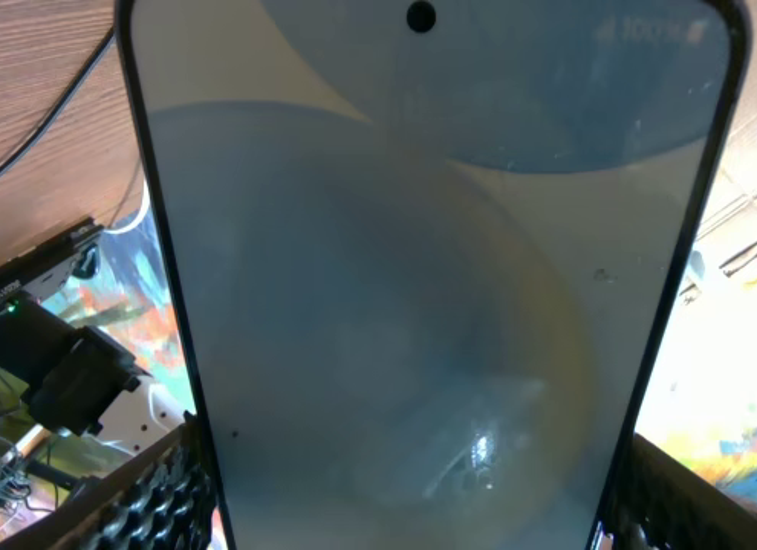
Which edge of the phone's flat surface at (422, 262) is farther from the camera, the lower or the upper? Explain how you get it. Normal (right, down, forward): (-0.12, 0.39, -0.91)
Result: lower
